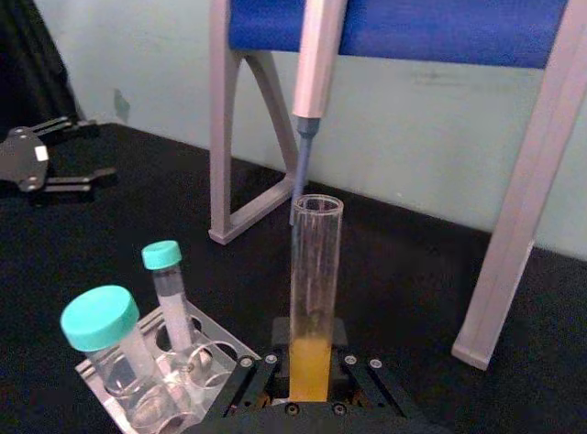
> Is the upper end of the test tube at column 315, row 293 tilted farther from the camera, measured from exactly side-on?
no
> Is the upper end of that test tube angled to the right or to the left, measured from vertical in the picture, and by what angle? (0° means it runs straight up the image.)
4 degrees to the right
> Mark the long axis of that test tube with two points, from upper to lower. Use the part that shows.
column 321, row 195 and column 307, row 402
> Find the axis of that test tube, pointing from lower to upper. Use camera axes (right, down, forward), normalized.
(0.03, -0.93, -0.37)
